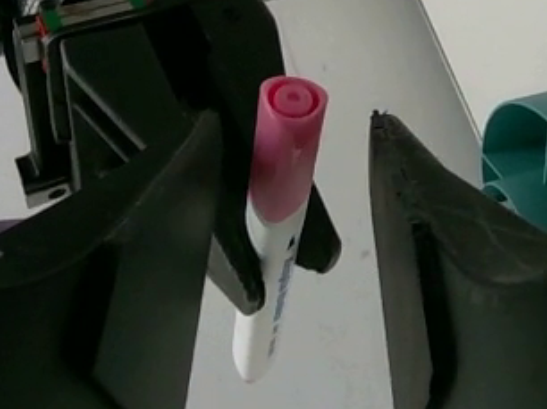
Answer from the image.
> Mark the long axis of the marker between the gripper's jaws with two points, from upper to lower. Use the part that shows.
<293, 77> and <259, 382>
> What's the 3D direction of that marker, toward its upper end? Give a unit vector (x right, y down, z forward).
(0.06, -0.59, -0.81)
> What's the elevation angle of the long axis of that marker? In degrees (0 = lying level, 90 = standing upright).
7°.
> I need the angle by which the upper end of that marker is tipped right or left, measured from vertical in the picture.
Right by 6°.
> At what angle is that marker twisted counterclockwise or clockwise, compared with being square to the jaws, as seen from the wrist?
Clockwise by 6°.
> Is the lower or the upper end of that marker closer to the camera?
The upper end.
